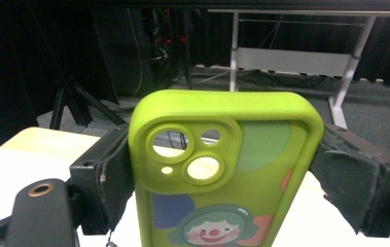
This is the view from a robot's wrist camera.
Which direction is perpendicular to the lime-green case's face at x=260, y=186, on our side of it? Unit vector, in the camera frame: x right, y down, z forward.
(0.09, 0.50, -0.86)
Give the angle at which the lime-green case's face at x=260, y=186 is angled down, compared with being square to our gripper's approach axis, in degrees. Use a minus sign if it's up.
12
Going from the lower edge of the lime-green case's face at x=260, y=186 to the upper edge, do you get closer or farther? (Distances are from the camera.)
closer
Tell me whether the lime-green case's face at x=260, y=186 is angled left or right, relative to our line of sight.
right
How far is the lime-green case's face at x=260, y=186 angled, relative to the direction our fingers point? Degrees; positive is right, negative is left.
7
